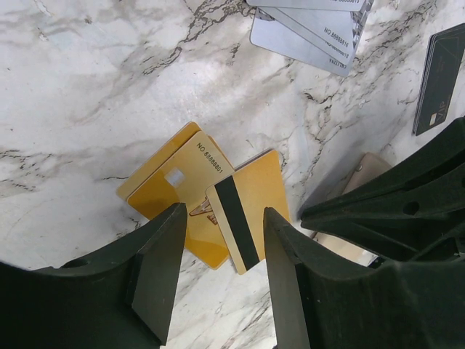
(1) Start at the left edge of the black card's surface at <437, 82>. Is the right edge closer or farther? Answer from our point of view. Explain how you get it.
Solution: Normal (right, down, forward): x=0.50, y=0.37, z=-0.78
Result: Farther
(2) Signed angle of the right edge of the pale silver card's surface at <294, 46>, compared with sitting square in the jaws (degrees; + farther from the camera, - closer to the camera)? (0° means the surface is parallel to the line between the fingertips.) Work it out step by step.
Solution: Normal (right, down, forward): x=0.50, y=0.40, z=-0.77
Line between the fingertips: x=1.00, y=0.00, z=-0.01
Result: 31
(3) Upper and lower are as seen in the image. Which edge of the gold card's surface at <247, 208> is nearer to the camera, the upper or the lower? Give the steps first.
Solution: Normal (right, down, forward): x=0.53, y=0.36, z=-0.76
Result: Upper
